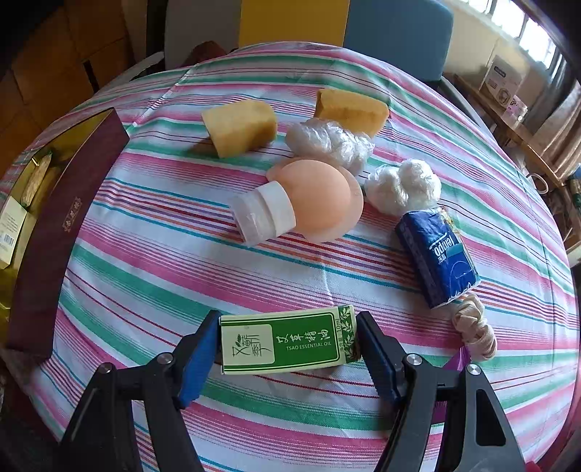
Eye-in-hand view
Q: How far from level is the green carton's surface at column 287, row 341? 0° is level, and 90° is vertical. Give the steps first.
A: Normal (right, down, forward): [0.07, -0.48, -0.87]
Up: [0.07, -0.49, -0.87]
Result: 1 degree
